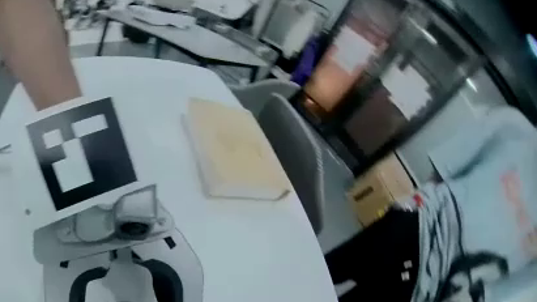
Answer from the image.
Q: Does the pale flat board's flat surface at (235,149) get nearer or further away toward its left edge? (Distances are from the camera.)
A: nearer
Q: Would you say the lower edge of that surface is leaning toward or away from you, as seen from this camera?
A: toward me
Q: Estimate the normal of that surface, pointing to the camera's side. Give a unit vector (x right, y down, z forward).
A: x=0.52, y=-0.67, z=-0.53
